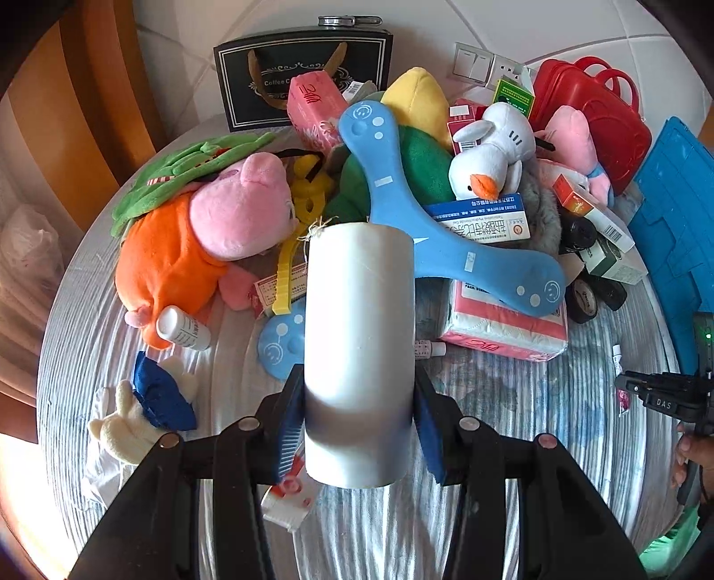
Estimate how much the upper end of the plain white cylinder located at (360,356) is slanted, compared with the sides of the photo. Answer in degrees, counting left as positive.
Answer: 1
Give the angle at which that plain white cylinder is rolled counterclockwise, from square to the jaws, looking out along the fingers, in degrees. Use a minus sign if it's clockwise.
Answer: 1
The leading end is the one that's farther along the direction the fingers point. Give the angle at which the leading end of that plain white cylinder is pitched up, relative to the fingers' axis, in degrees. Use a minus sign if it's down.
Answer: 69
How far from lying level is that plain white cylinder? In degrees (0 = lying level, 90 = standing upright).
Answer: 21 degrees
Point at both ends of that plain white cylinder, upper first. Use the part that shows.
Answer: (359,222) and (361,487)
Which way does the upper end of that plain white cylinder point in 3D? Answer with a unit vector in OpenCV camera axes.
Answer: x=-0.01, y=-0.99, z=0.14
